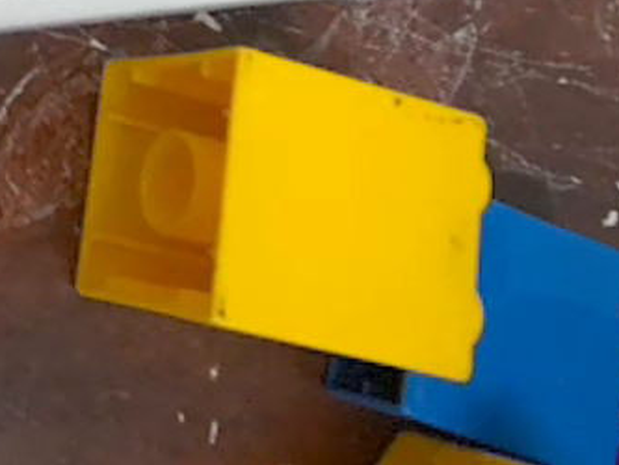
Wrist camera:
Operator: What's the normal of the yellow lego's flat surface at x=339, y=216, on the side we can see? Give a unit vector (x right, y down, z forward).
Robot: x=0.63, y=0.04, z=-0.77
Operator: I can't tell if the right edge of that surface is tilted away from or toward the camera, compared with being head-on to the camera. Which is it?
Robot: Away from the camera
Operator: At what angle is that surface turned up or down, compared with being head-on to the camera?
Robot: Down by 2 degrees
